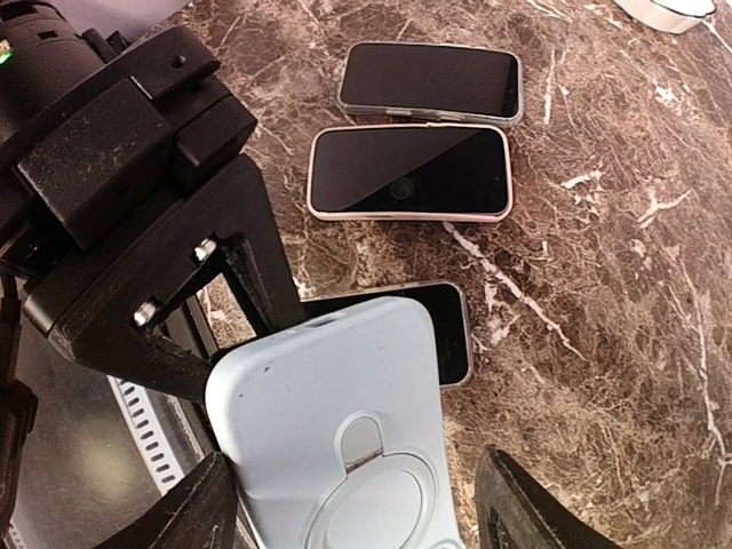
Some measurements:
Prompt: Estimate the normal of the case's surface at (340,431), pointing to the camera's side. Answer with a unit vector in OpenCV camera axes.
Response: [0.60, 0.04, -0.80]

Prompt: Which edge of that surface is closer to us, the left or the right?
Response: left

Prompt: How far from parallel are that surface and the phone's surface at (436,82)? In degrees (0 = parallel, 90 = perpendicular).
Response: 47°

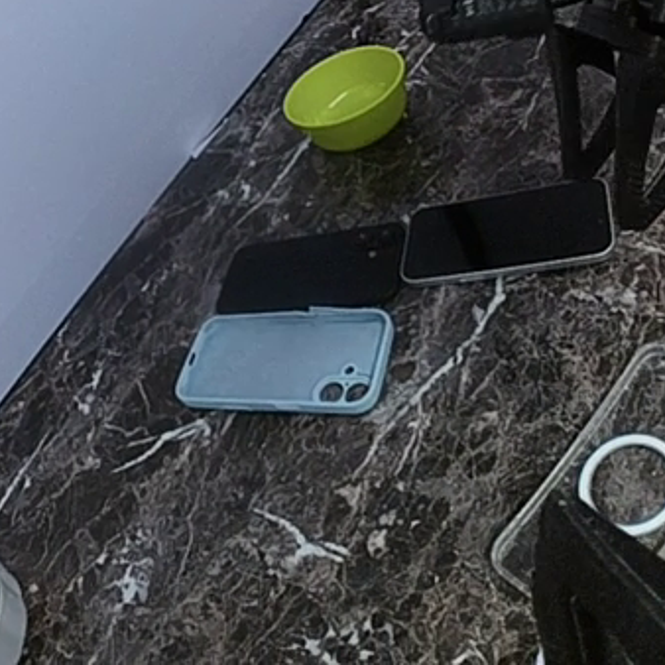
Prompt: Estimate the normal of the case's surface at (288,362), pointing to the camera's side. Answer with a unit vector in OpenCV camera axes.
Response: [-0.36, -0.56, -0.74]

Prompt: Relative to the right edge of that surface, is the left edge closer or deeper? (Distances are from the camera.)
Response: deeper

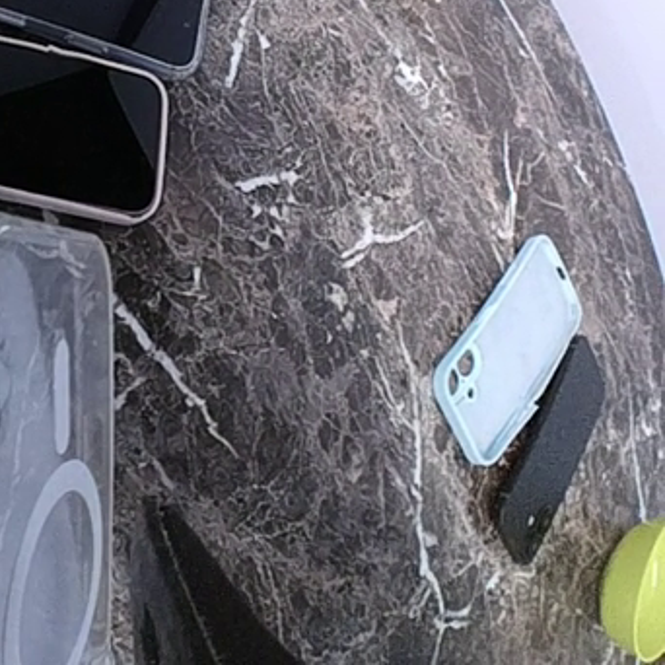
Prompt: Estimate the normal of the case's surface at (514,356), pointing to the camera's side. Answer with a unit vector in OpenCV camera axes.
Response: [0.59, -0.07, -0.81]

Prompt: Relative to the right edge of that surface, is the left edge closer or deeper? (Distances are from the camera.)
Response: closer

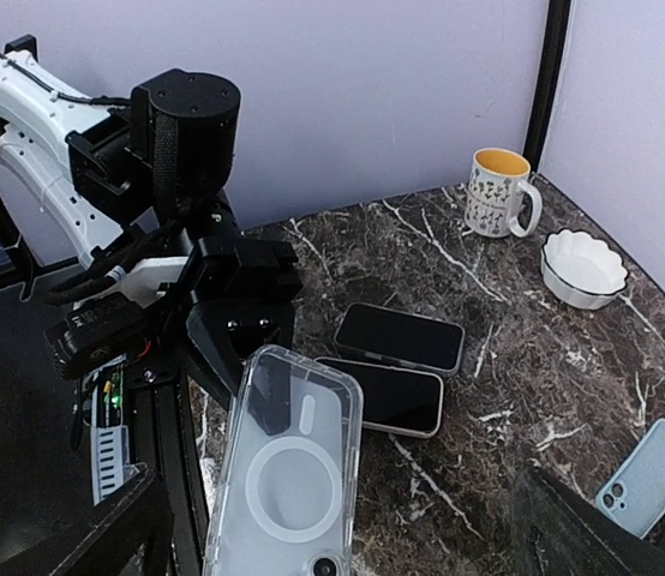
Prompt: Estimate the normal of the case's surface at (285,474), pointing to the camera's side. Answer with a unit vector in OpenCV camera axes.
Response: [0.50, -0.46, -0.73]

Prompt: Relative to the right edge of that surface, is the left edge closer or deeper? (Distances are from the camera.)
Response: closer

